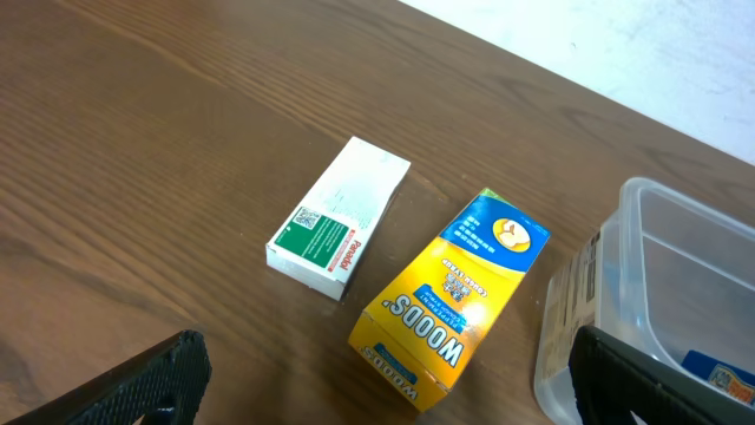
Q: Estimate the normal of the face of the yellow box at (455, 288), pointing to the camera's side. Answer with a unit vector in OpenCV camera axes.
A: x=0.23, y=-0.62, z=-0.75
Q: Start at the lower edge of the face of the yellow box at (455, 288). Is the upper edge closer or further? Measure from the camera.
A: Further
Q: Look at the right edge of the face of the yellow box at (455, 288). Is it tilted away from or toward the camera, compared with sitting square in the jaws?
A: Away
